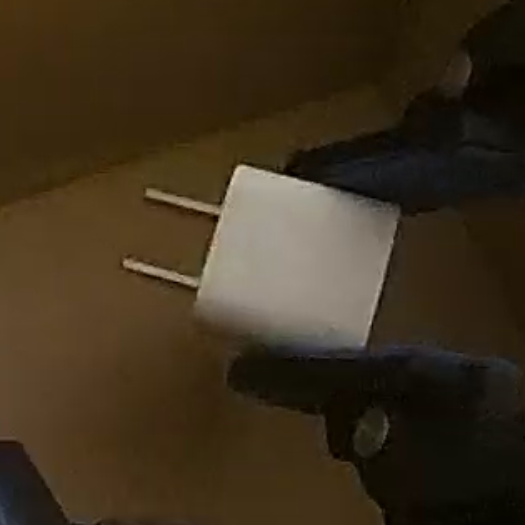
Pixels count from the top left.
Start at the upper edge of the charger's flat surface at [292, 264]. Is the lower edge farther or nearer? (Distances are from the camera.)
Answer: Nearer.
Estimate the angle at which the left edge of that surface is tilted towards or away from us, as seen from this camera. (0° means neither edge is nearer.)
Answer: Away from us by 2 degrees.
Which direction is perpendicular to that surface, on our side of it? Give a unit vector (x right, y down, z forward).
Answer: [-0.06, -0.16, -0.98]
